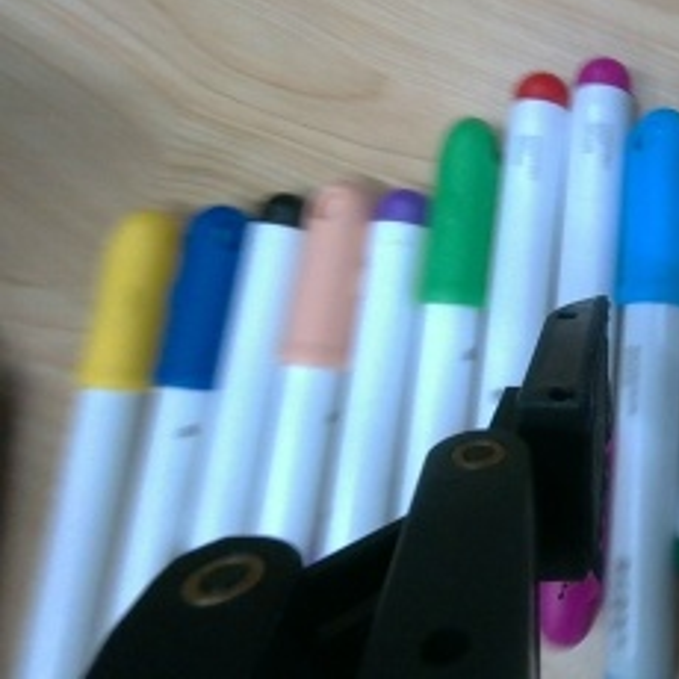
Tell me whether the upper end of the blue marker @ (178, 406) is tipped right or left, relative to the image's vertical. right
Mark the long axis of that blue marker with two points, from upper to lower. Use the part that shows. (222, 205) and (127, 634)
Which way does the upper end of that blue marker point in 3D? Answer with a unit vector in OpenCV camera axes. x=0.18, y=-0.98, z=-0.01
